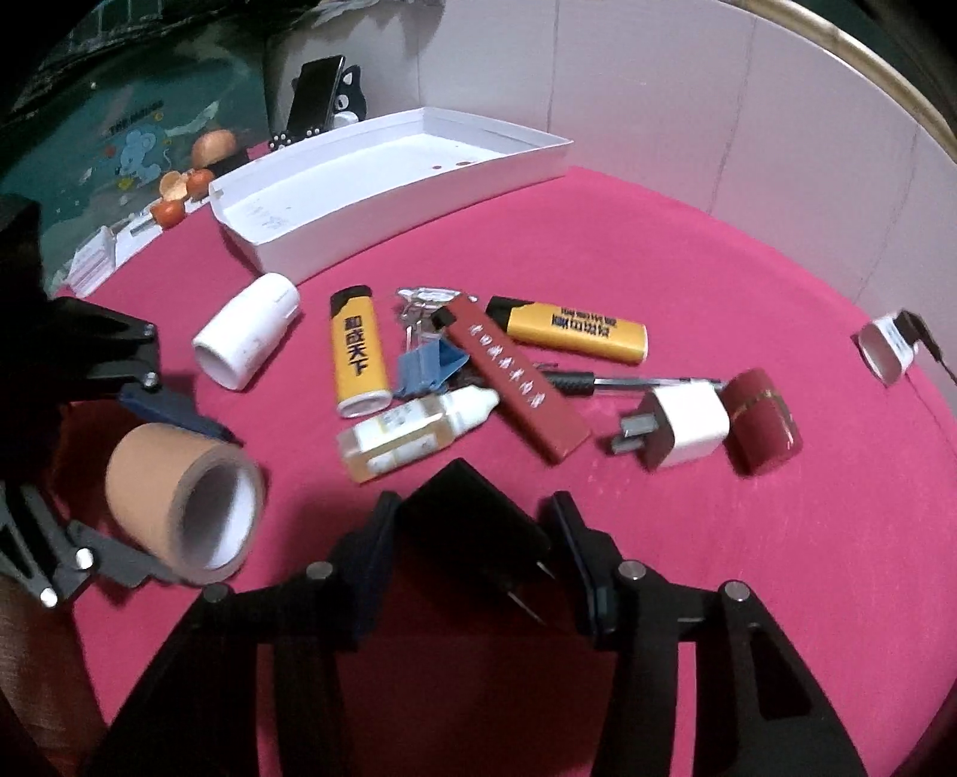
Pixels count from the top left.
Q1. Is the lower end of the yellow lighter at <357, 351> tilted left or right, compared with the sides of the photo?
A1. Right.

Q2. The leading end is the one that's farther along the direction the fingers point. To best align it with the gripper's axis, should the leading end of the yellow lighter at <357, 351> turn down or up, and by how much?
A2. Turn it 40 degrees down.

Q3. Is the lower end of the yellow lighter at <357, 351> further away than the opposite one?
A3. Nope.

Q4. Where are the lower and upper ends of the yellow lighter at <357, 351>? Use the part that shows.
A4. <368, 415> and <348, 287>

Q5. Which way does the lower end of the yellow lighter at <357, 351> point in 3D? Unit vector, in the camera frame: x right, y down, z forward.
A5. [0.32, 0.76, -0.57]

